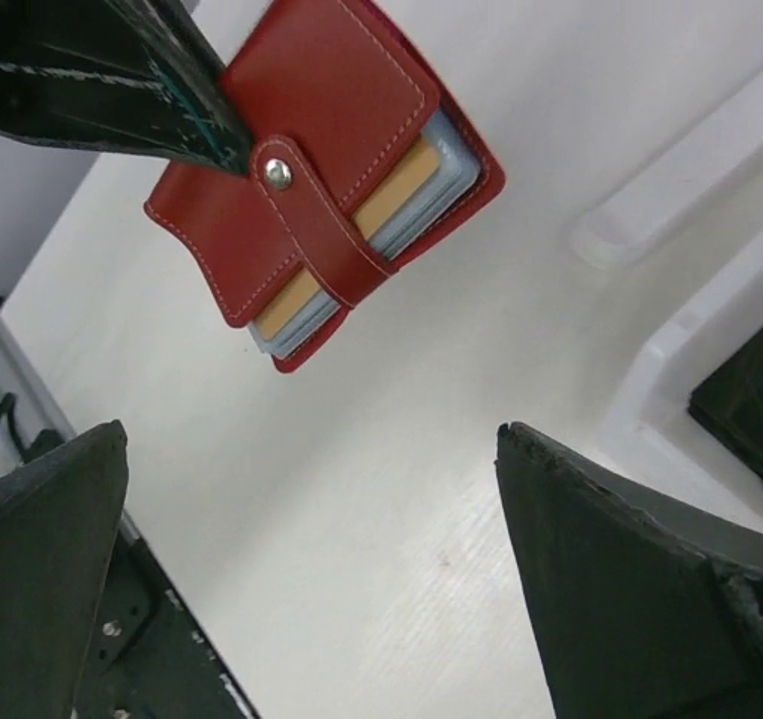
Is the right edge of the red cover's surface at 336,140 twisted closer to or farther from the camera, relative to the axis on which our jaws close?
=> closer to the camera
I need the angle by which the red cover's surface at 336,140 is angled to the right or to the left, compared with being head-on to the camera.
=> to the left by 34°
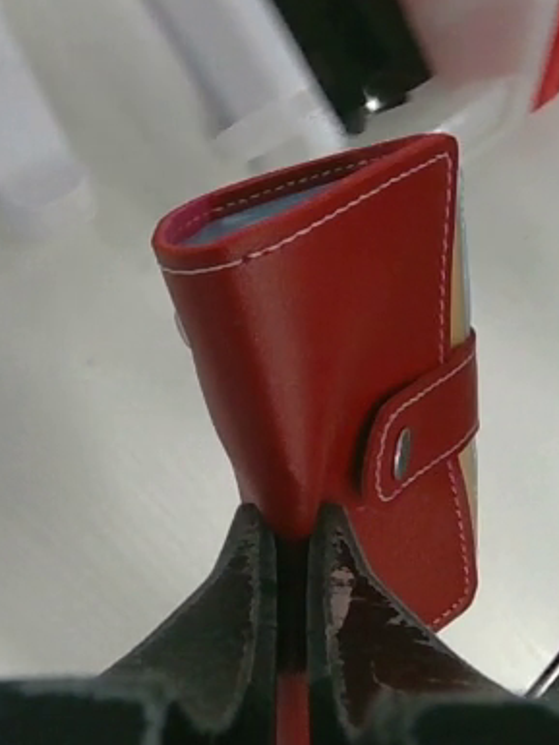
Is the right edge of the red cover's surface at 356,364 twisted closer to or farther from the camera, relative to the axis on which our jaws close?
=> farther from the camera
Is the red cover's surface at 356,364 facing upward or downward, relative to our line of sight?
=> downward
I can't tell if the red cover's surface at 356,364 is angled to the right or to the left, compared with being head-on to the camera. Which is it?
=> to the right
